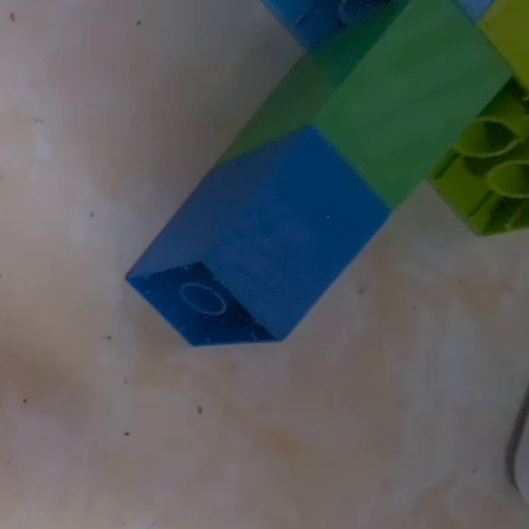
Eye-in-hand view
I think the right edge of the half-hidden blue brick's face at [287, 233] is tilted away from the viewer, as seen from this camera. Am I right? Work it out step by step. Normal (right, down, forward): [0.65, -0.10, -0.76]
Result: Yes.
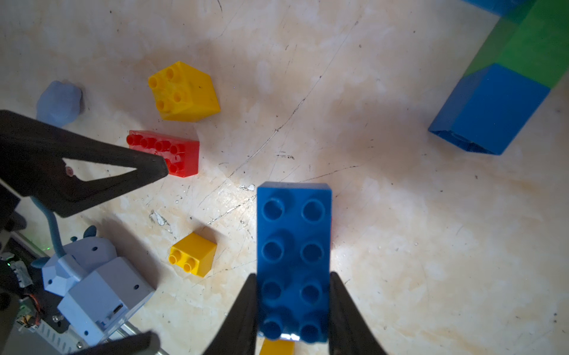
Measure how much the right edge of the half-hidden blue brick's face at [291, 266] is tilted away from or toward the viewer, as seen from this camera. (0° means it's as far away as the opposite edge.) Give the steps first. Normal (right, down, forward): [-0.09, 0.05, -0.99]
Result: Toward by 4°.
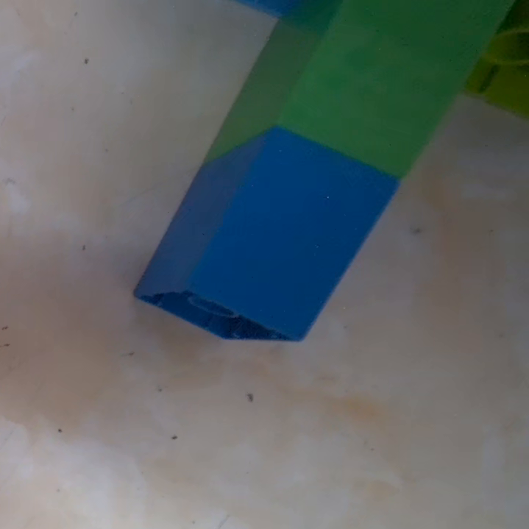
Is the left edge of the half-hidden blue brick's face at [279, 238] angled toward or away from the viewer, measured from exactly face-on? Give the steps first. Normal (right, down, forward): [0.51, -0.07, -0.86]
Result: Toward.
